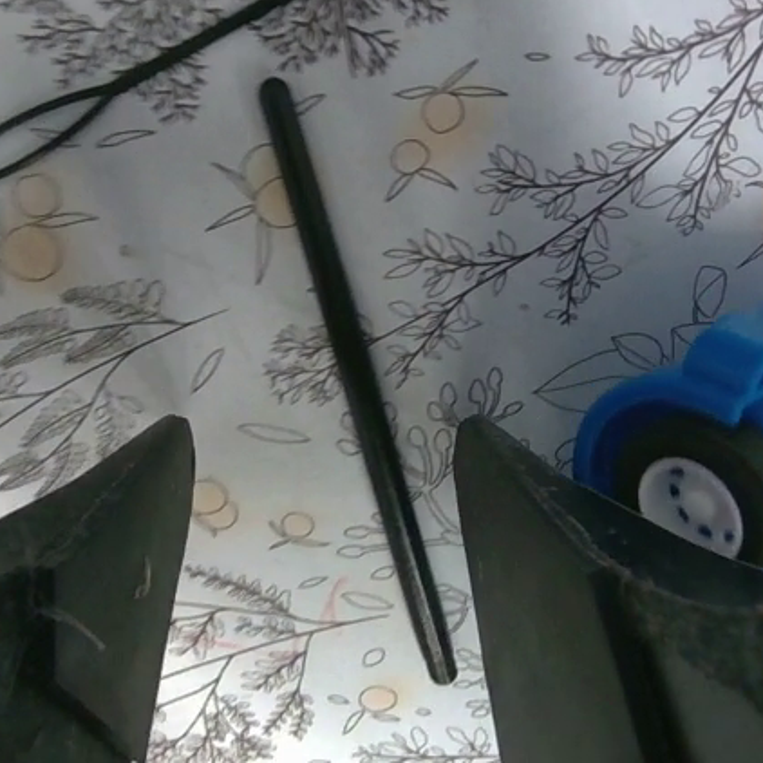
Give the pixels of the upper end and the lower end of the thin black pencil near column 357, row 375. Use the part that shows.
column 272, row 78 and column 445, row 684

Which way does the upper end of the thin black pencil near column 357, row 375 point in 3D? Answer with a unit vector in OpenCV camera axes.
(-0.23, -0.85, -0.47)

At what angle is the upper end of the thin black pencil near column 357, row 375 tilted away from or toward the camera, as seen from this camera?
Toward the camera by 31 deg.

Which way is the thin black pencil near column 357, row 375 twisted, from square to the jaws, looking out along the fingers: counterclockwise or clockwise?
Counterclockwise.

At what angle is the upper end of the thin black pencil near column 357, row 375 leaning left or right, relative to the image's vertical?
Left by 16 deg.

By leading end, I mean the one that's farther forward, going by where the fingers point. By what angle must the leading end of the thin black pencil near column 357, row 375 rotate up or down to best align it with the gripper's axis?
Turn it down by 64 deg.

